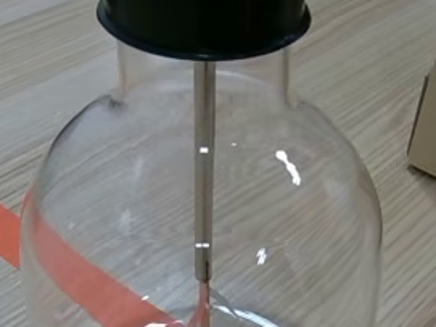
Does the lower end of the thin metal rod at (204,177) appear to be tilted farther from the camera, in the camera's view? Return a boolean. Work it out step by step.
Ends: lower (203,282); upper (205,61)
Axis, upper to lower (right, down, forward): (-0.02, 0.96, 0.26)
Result: true
